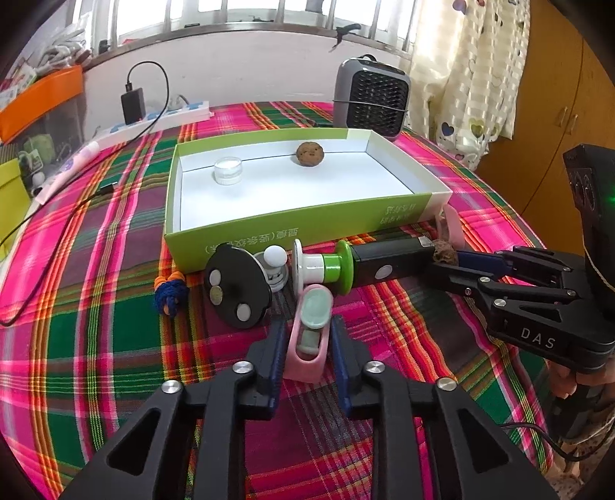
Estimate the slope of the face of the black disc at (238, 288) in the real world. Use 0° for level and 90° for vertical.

43°

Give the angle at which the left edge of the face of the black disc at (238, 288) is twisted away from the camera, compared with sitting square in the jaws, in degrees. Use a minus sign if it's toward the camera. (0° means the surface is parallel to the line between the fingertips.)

21

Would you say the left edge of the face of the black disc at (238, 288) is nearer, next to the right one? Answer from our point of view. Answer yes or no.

no

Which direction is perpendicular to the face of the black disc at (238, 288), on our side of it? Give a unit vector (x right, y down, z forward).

(-0.34, -0.12, -0.93)

